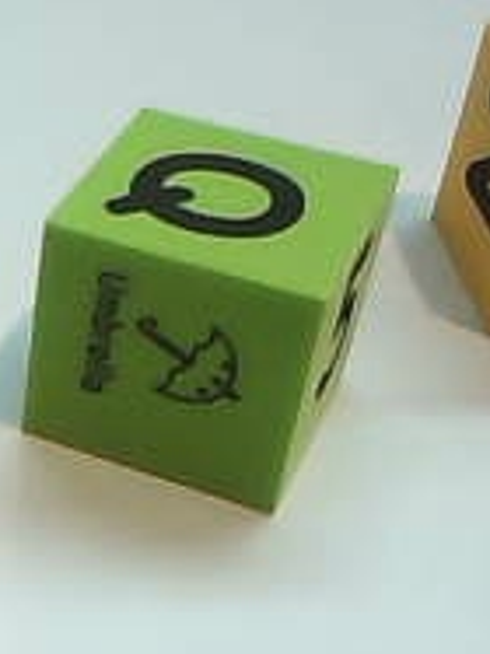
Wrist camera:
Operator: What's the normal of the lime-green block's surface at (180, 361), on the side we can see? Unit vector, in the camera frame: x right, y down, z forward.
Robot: [-0.27, 0.52, -0.81]
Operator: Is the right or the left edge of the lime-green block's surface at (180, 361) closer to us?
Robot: the right edge
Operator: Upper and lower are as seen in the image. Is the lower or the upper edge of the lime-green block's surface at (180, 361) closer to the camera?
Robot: the upper edge
